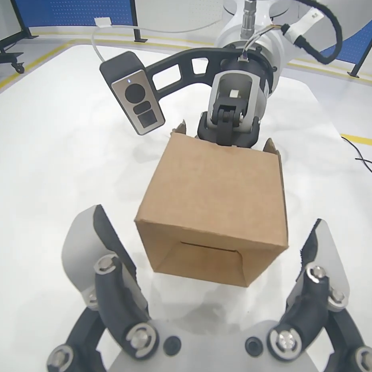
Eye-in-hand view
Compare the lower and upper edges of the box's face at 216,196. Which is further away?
the upper edge

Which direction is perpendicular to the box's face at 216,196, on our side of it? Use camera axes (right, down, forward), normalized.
[-0.03, -0.69, -0.72]

